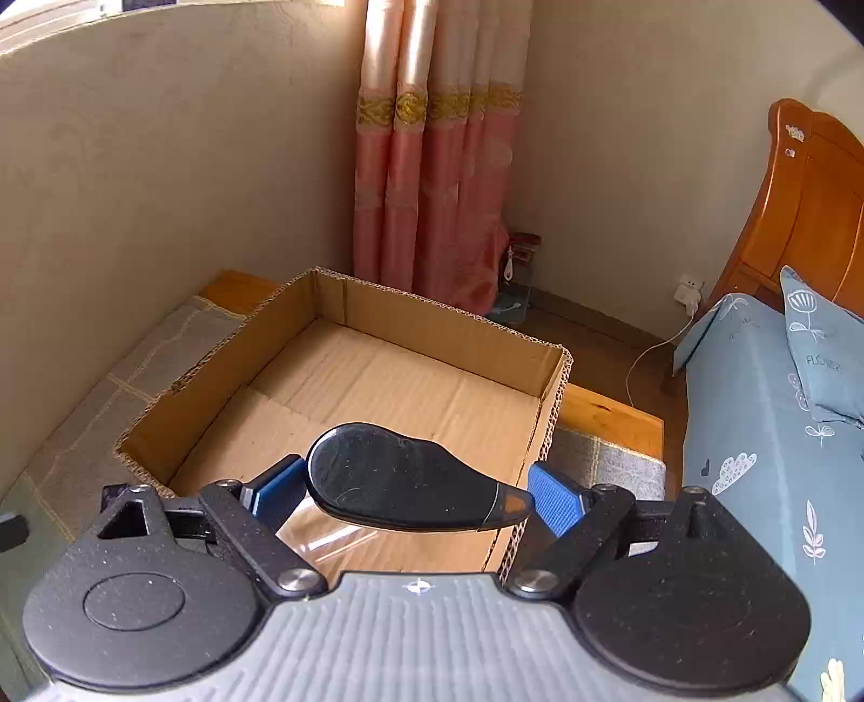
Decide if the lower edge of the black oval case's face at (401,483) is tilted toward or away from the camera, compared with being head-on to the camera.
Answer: toward
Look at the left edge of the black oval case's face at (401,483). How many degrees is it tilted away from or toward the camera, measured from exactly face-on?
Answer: 5 degrees toward
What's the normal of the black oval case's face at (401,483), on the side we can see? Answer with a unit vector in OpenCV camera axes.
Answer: x=0.16, y=-0.58, z=-0.80
